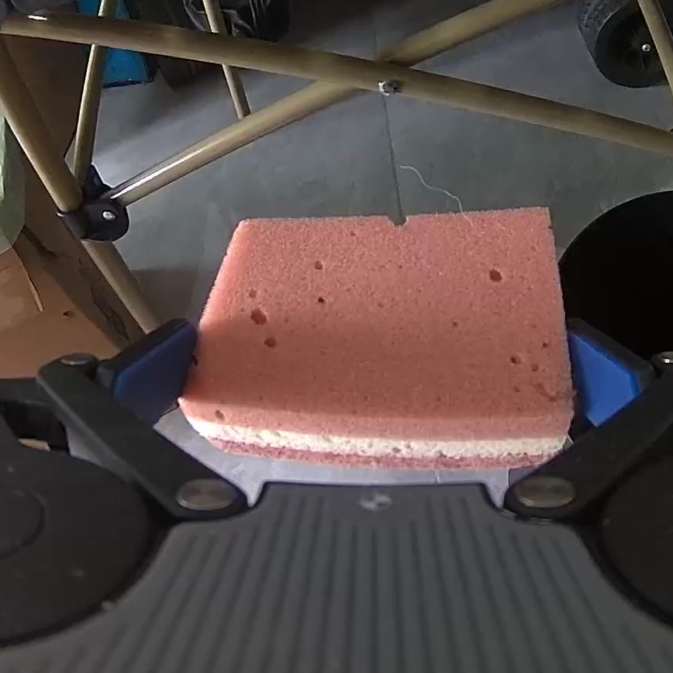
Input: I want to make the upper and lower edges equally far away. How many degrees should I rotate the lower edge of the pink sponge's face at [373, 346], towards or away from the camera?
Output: Turn it 28° away from the camera
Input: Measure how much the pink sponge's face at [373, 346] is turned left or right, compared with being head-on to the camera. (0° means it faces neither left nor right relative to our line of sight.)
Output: 10° left
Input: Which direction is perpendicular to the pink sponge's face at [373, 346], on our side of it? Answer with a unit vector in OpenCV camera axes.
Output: [-0.20, -0.49, -0.85]
